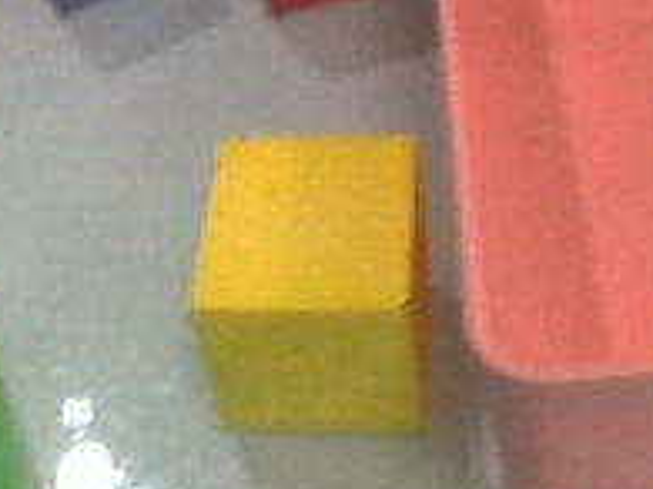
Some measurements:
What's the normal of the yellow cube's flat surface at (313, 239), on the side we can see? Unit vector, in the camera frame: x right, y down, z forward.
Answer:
(-0.11, -0.61, -0.79)
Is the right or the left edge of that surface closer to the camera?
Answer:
right
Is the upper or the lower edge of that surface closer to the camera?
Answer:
lower
